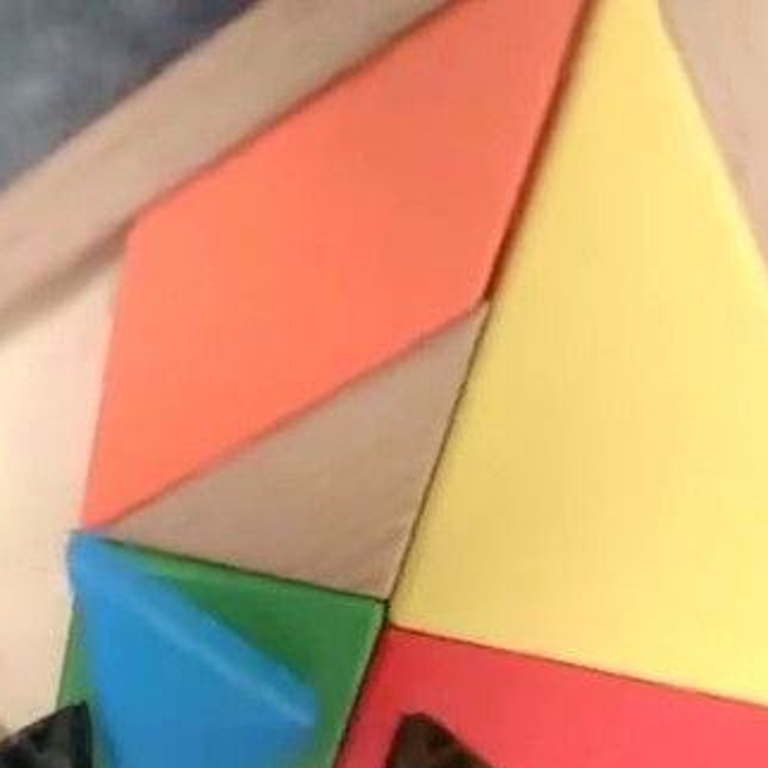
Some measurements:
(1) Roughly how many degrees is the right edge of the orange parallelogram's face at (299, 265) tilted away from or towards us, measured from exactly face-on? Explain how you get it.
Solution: Normal (right, down, forward): (0.12, 0.32, -0.94)
Result: 3° away from us
